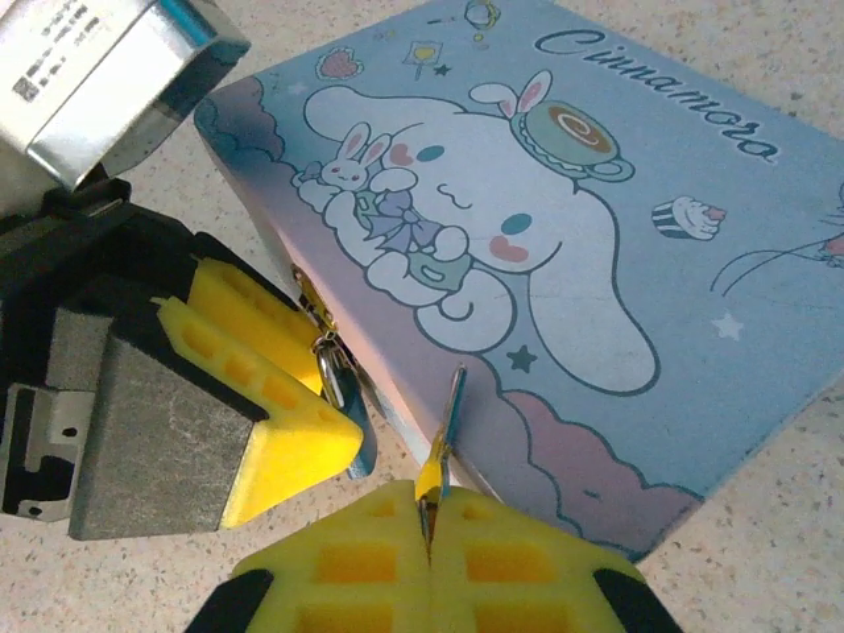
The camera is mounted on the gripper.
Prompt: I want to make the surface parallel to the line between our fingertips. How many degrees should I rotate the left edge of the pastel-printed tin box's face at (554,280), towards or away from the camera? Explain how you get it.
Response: Normal (right, down, forward): (-0.11, -0.57, -0.82)
Line between the fingertips: (1.00, -0.01, -0.01)
Result: turn it 6 degrees towards the camera

